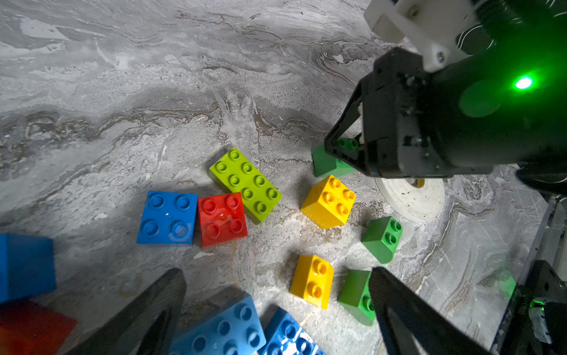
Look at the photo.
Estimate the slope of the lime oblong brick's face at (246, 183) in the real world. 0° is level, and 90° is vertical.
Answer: 1°
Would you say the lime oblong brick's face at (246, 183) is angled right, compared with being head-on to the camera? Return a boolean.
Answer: true
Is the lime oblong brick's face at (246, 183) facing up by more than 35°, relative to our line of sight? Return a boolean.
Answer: false
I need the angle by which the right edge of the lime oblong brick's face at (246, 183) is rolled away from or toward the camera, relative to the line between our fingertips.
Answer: 19° away
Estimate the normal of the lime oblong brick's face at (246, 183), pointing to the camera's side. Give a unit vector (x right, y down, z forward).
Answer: (0.34, -0.33, -0.88)
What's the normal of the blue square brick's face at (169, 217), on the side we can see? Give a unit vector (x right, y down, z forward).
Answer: (0.39, -0.30, -0.87)
